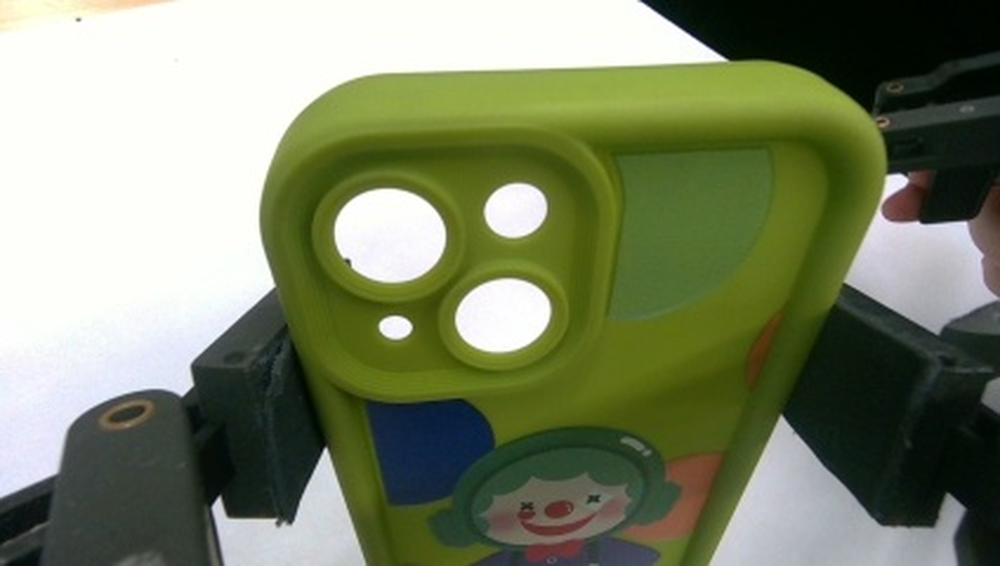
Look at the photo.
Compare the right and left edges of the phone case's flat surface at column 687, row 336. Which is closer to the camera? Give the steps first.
Normal (right, down, forward): (0.10, 0.54, -0.84)
Result: left

